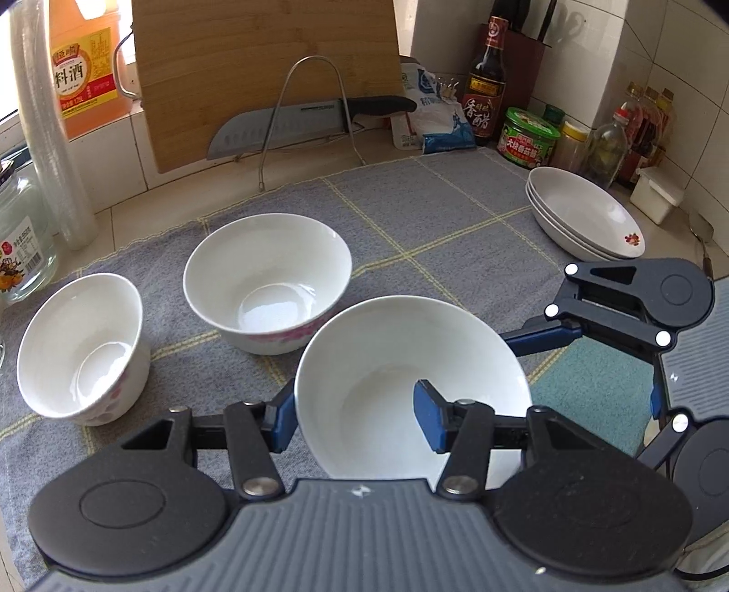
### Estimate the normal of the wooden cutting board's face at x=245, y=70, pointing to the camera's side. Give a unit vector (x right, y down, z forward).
x=0.64, y=0.37, z=-0.67

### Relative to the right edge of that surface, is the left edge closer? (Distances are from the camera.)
yes

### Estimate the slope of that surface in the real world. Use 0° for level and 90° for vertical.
71 deg

